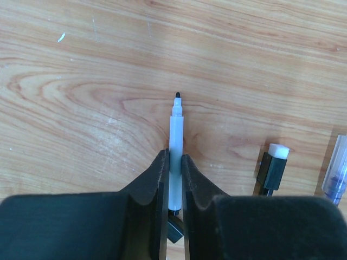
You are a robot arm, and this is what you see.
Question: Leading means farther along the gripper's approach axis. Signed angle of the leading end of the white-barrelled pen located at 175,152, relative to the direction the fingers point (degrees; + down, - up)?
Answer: -40

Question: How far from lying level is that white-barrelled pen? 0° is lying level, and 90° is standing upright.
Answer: 8 deg

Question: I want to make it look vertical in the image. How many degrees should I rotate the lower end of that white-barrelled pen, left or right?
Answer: Turn it right by 1 deg

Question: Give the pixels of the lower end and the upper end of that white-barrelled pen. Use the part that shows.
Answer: 174,215 and 177,92

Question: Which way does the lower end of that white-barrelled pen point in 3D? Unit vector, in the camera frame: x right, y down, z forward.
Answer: [-0.02, 1.00, 0.00]

